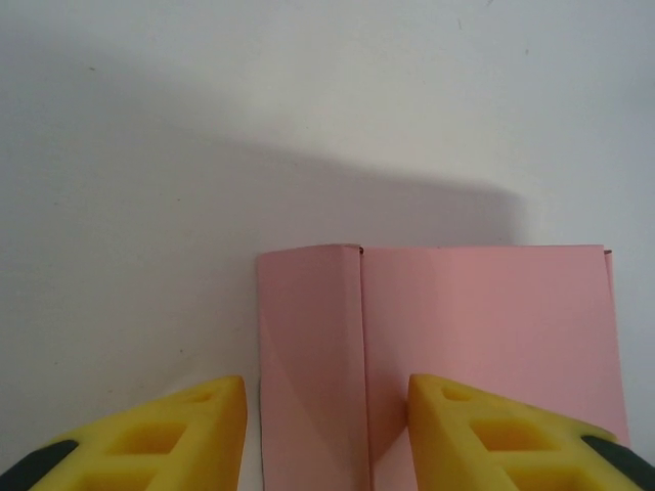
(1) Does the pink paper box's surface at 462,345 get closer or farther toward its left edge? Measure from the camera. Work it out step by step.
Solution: Normal (right, down, forward): x=0.57, y=-0.11, z=-0.81
Result: closer
